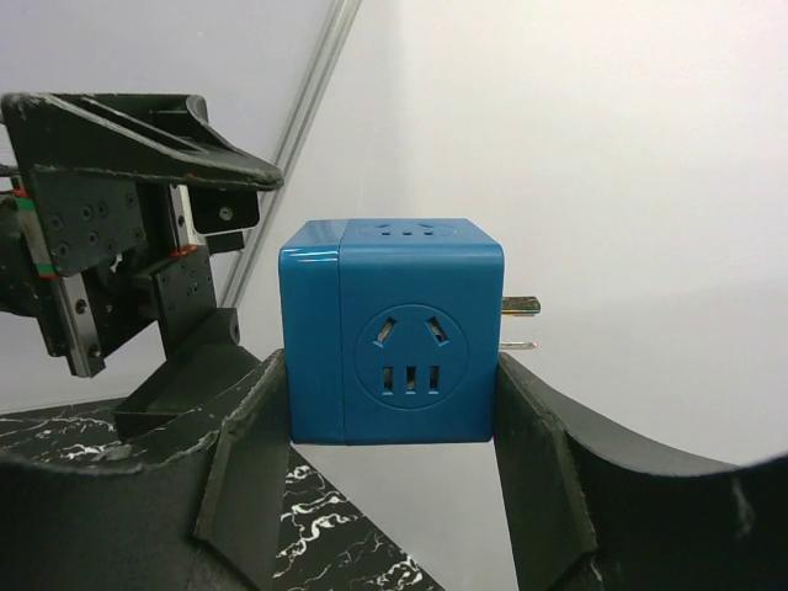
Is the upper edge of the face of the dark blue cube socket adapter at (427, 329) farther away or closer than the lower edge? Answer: Closer
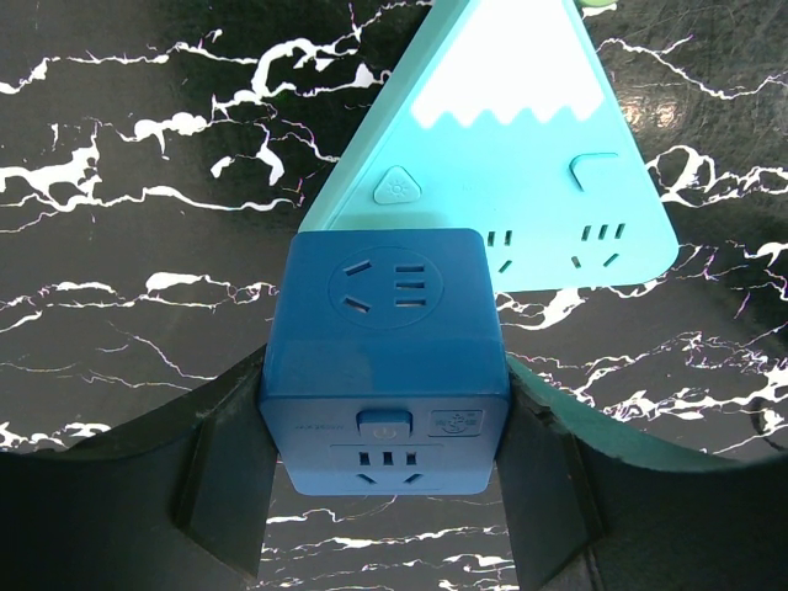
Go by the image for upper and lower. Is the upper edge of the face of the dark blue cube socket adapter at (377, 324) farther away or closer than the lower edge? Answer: Farther away
